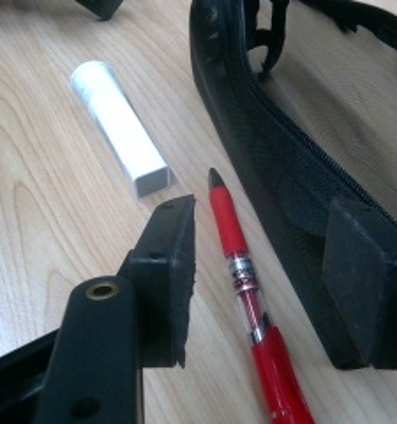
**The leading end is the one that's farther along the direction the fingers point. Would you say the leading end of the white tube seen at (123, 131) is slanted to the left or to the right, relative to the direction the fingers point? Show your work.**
Ends: upper (81, 64); lower (160, 191)
Axis, lower to upper (right, down, forward): (-0.49, -0.75, 0.45)
Fingers: (0.06, -0.31, 0.95)
Result: To the left.

